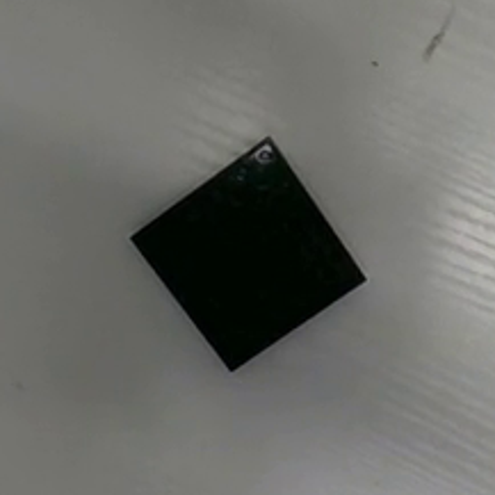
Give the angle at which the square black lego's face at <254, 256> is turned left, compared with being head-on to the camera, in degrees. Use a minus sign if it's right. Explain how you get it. Normal (right, down, forward): (-0.08, 0.15, -0.99)
Result: 4
